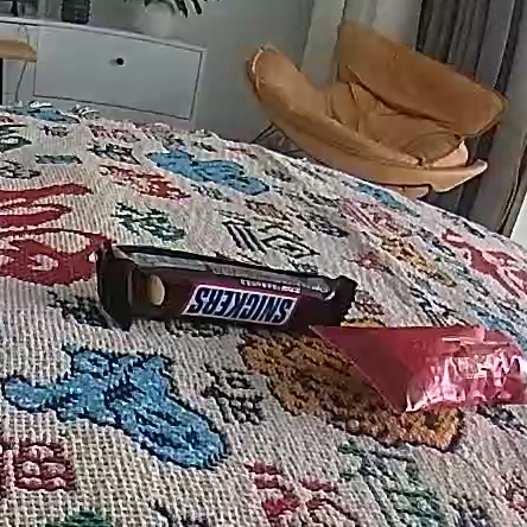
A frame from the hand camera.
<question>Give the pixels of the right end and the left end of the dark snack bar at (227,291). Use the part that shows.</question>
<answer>(354,311) and (97,280)</answer>
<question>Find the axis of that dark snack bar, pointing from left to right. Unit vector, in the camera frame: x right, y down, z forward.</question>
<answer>[0.83, 0.09, 0.55]</answer>
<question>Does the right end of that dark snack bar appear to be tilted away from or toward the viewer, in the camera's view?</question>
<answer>Away.</answer>
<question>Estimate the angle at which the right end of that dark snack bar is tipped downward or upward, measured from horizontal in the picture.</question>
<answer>7° down.</answer>
